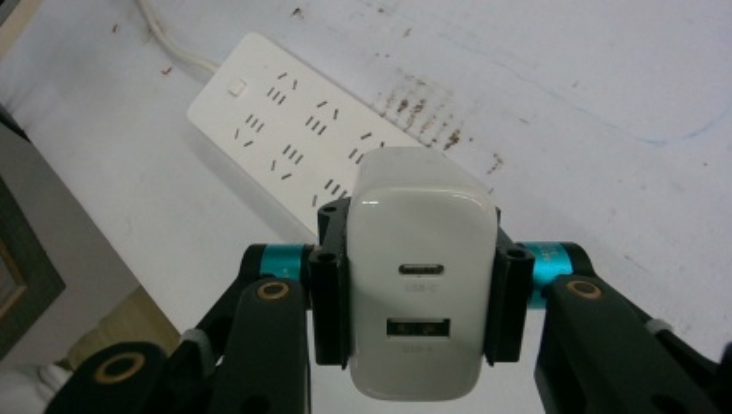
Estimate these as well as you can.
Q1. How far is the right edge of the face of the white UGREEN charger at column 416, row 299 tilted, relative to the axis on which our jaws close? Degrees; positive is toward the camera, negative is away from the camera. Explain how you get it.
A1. Normal (right, down, forward): (-0.03, 0.28, -0.96)
Line between the fingertips: (1.00, 0.01, 0.01)
Result: 2

